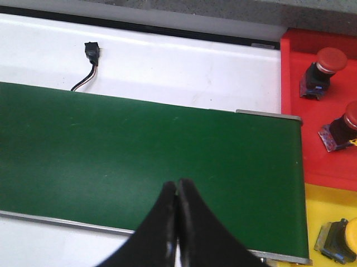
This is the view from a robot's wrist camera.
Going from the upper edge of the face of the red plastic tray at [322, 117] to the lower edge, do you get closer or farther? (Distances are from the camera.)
closer
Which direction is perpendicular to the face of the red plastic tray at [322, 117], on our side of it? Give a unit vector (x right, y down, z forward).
(0.01, -0.44, -0.90)
